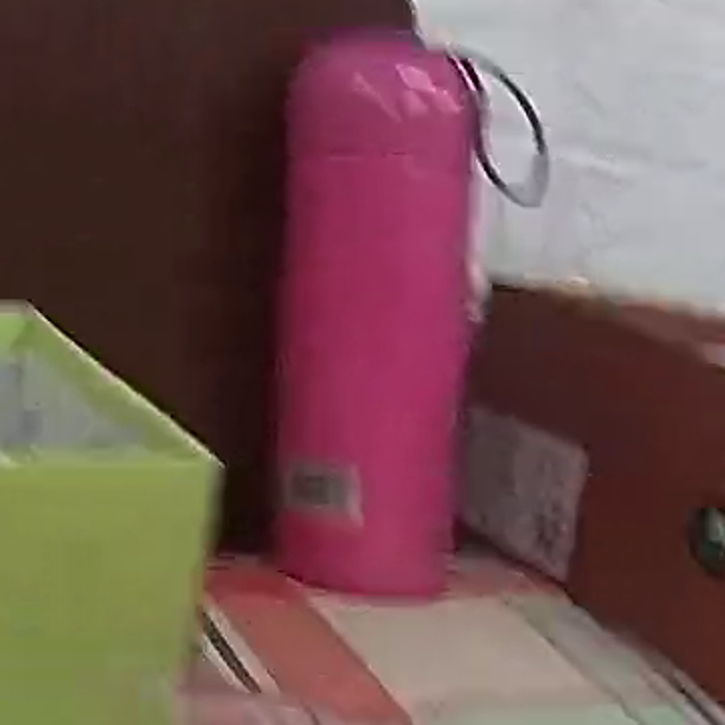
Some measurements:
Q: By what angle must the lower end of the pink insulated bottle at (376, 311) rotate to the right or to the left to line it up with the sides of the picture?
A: turn it right by 4 degrees
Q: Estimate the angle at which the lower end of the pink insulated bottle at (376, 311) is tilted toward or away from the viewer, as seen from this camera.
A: away by 6 degrees
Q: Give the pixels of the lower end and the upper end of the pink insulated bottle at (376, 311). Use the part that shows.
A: (351, 594) and (394, 32)
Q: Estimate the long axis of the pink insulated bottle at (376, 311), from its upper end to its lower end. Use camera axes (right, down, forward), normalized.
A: x=-0.10, y=0.99, z=0.13
